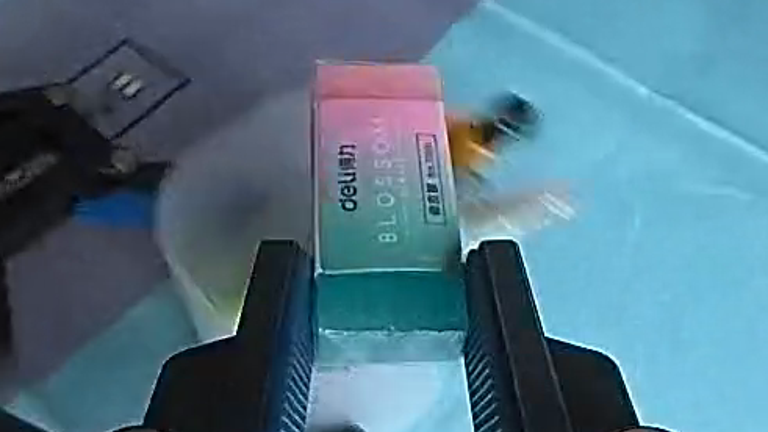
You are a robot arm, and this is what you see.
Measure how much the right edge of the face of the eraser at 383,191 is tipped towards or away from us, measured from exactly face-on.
Away from us by 2°.
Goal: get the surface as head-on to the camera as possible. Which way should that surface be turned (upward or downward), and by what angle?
Turn it downward by 32°.
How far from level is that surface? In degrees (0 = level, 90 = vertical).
4°.
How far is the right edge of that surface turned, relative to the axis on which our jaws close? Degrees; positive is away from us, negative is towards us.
2
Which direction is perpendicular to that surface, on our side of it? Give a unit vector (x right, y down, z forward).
(0.03, -0.51, -0.86)
